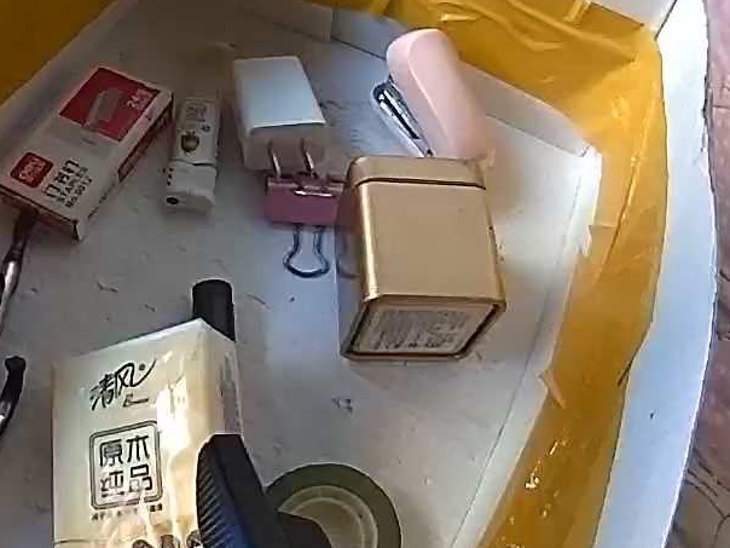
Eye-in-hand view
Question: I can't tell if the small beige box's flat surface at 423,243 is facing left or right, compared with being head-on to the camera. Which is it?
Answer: right

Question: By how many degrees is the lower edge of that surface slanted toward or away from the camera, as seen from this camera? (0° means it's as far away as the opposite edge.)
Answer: 29° toward

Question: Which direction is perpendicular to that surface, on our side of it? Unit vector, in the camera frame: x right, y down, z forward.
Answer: x=0.21, y=-0.43, z=-0.88

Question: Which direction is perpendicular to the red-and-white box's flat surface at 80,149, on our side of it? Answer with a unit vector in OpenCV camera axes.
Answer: x=0.24, y=-0.43, z=-0.87

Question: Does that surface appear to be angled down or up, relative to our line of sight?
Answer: up

